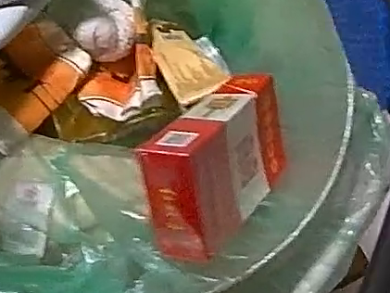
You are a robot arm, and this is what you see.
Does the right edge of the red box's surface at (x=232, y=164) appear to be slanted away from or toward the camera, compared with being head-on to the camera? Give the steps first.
Normal (right, down, forward): (0.88, 0.07, -0.47)
Result: Away.

